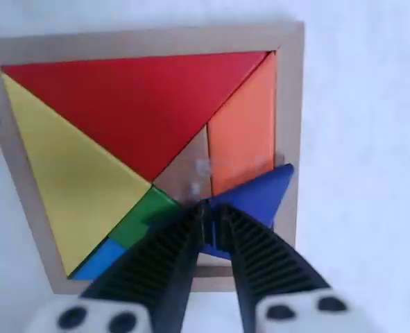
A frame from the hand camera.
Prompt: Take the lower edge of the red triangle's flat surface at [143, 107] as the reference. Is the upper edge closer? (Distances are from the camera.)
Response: Yes.

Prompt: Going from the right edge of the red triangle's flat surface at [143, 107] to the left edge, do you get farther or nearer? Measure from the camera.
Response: Farther.

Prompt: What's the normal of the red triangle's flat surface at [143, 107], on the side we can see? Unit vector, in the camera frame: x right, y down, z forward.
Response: [-0.09, 0.40, -0.91]

